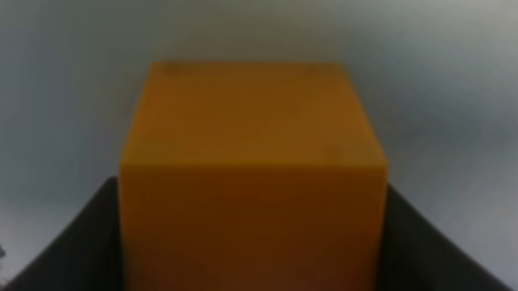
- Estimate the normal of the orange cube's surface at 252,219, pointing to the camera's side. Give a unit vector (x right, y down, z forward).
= (0.07, 0.45, -0.89)
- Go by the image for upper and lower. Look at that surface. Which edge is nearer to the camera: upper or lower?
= upper
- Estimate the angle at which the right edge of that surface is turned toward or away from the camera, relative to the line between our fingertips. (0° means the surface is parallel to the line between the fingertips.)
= 1° away
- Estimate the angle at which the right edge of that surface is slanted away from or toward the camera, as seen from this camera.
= 4° away
